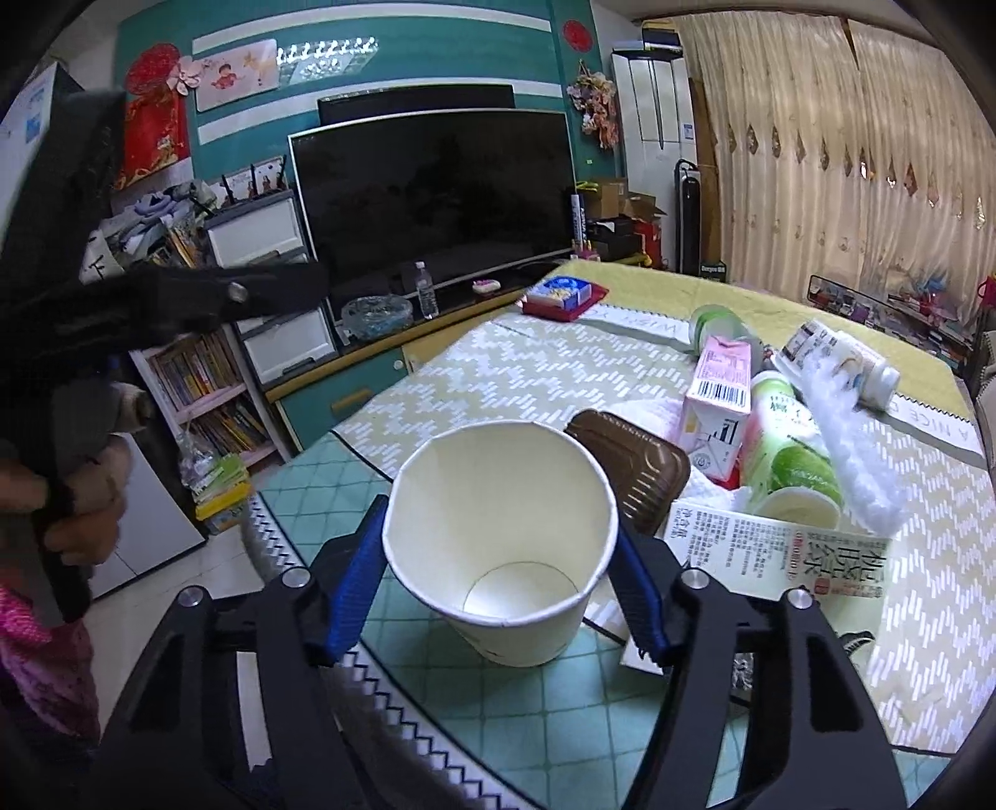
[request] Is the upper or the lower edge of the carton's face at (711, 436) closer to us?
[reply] upper
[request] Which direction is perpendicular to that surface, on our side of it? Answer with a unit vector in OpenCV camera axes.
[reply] x=-0.56, y=0.40, z=-0.73
